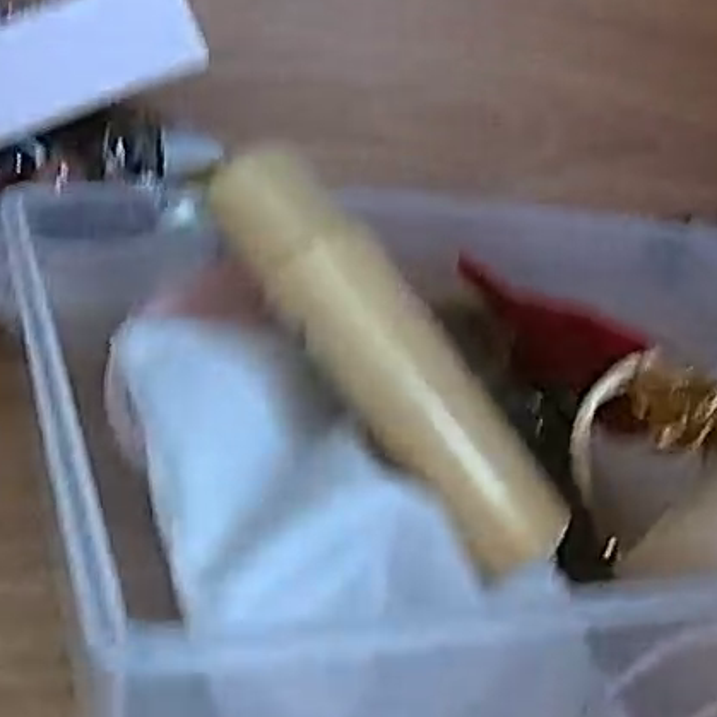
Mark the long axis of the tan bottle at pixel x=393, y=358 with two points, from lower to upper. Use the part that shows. x=542, y=566 and x=231, y=160
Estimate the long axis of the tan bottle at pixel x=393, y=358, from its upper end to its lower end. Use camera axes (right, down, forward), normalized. x=0.61, y=0.79, z=-0.05
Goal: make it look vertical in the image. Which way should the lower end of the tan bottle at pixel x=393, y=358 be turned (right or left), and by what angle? turn it left by 37 degrees
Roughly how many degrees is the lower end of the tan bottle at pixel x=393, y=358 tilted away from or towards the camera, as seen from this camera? towards by 2 degrees
